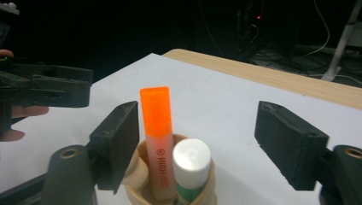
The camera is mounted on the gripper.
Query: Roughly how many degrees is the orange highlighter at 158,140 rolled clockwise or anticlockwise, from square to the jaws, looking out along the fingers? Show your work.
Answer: Ends: lower 163,199; upper 154,87
Axis, upper to lower (right, down, forward): [0.02, 0.93, 0.38]
Fingers: [-0.01, -0.31, 0.95]
Result: anticlockwise by 1°
